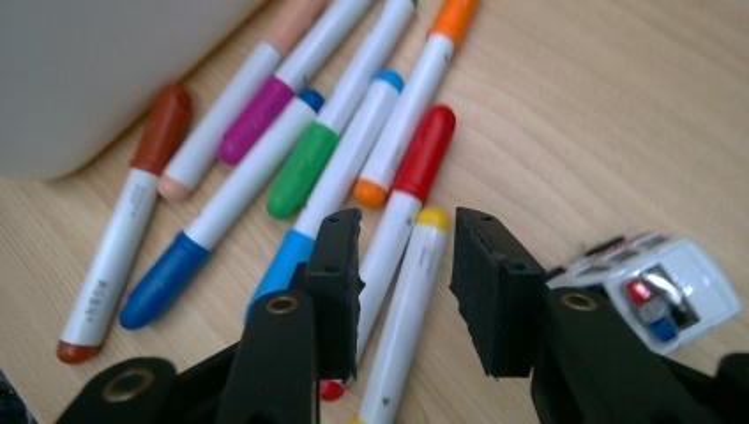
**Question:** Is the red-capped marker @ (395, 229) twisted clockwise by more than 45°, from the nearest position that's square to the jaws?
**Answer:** no

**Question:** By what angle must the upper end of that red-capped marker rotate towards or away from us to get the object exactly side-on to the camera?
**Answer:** turn it towards us by 10°

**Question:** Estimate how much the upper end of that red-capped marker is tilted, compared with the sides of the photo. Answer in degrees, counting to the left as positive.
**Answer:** -20

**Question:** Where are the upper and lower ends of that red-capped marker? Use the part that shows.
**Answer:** (441, 104) and (348, 357)

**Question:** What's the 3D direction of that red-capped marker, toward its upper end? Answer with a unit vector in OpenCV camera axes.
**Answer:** x=0.35, y=-0.92, z=0.17

